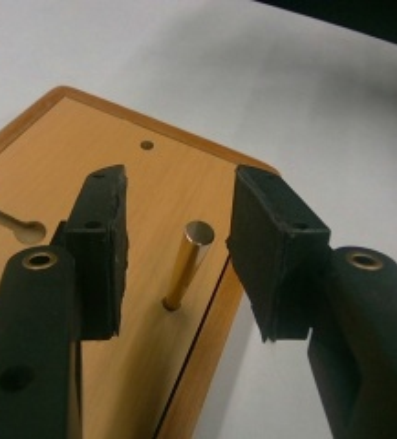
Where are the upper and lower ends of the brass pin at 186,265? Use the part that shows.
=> 203,221 and 170,310
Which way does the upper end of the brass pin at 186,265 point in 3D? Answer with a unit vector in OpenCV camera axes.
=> [0.24, -0.66, -0.71]
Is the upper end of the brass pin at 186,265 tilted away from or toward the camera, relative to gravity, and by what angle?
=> 3 degrees away from the camera
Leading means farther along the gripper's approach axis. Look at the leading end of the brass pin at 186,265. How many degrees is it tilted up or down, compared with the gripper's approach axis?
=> 60 degrees down
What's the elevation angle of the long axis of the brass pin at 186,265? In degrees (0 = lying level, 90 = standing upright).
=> 87 degrees
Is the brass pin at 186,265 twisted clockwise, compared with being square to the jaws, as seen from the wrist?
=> Yes
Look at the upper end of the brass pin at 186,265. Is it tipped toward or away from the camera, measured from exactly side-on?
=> Toward the camera
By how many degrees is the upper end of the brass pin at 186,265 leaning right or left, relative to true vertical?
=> 0 degrees
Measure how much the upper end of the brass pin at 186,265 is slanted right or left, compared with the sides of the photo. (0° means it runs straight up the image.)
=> 20 degrees right
